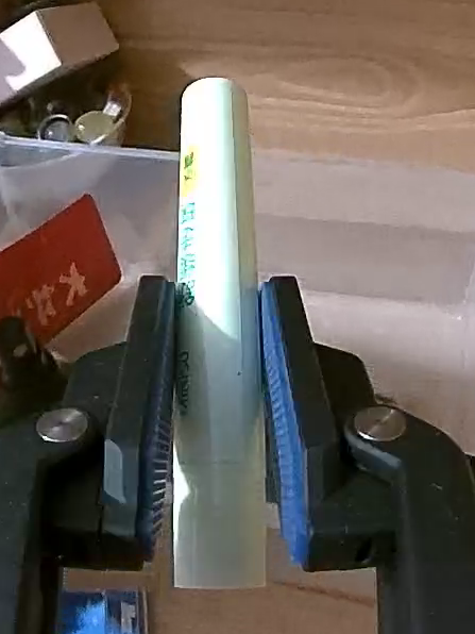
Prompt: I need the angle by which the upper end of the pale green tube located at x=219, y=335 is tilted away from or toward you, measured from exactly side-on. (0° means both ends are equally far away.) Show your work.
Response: Ends: upper x=214, y=78; lower x=224, y=589
Axis, lower to upper (right, down, forward): (-0.03, -0.93, 0.36)
Result: 23 degrees away from me.

